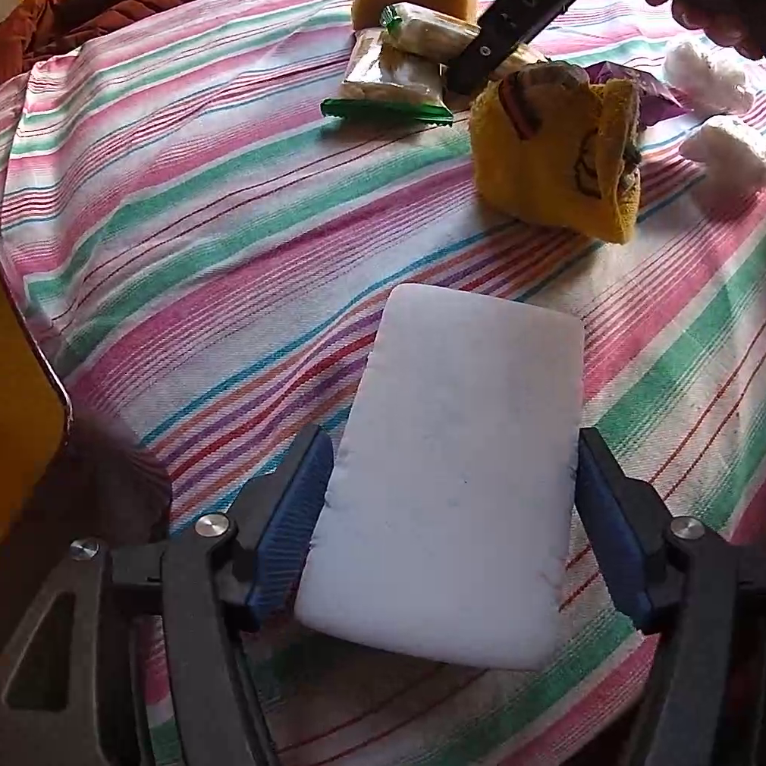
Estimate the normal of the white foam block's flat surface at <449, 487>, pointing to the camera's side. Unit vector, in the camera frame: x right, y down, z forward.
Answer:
x=-0.08, y=-0.49, z=-0.87
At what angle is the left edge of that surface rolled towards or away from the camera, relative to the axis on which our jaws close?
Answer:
towards by 1°
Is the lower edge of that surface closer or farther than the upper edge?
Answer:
closer
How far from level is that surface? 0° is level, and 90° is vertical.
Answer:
6°
